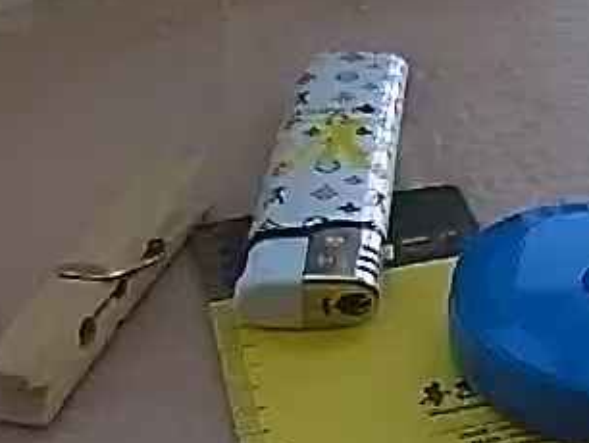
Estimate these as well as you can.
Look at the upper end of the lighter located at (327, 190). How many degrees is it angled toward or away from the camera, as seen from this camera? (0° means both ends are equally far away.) away by 56°
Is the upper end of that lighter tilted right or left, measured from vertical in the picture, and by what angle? right by 13°
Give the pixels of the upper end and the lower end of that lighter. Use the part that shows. (362, 47) and (297, 334)
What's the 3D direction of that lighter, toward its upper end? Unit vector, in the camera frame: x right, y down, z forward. [0.12, -0.59, 0.79]
